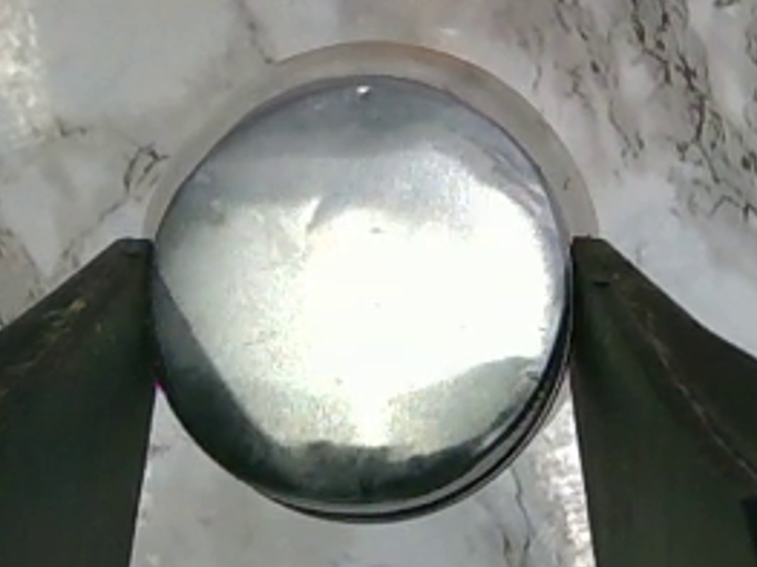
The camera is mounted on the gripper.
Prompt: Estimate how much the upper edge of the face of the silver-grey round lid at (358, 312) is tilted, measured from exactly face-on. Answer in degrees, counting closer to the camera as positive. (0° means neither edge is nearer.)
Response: -7

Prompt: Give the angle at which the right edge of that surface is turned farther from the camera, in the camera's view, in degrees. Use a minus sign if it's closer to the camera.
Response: -6

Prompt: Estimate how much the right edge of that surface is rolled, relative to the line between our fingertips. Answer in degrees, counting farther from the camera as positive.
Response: -3

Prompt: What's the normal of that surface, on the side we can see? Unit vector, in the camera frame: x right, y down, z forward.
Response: [-0.08, -0.14, -0.99]

